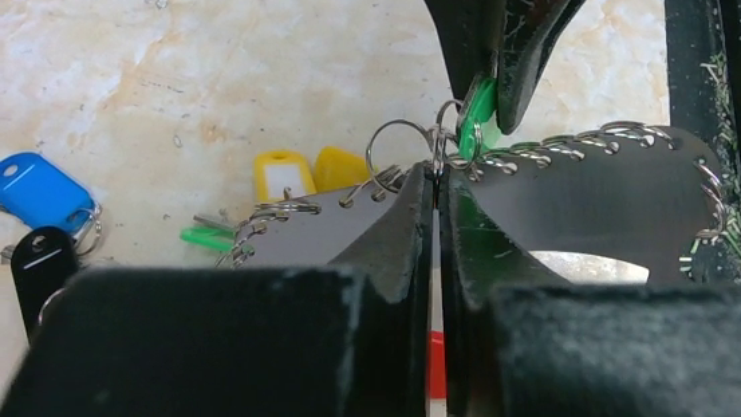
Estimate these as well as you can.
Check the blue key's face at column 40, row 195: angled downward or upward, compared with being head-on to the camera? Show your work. Normal (right, down, forward): [-0.02, -0.42, -0.91]
Result: Up
